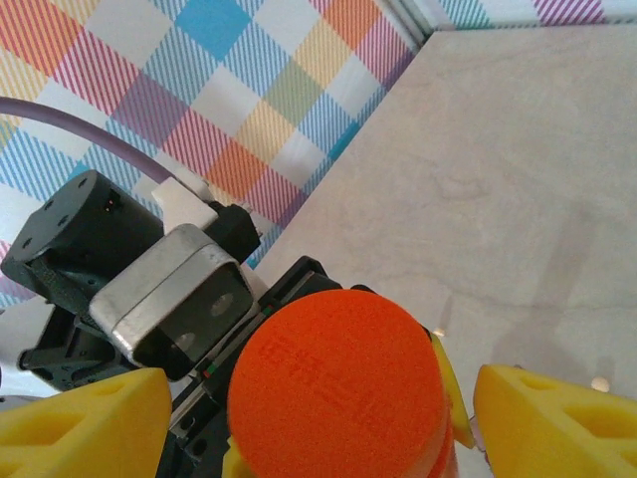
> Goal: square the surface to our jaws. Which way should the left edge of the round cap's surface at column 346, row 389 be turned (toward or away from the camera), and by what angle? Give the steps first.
Normal (right, down, forward): [-0.18, -0.65, -0.74]
Line between the fingertips: [1.00, -0.01, 0.00]
Result: turn it 10 degrees toward the camera
